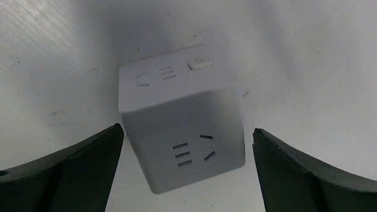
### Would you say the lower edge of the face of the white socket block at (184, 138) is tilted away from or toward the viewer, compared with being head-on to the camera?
away from the viewer

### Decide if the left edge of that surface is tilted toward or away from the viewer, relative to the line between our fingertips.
toward the viewer

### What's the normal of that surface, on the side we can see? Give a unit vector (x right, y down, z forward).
[0.21, 0.47, -0.85]

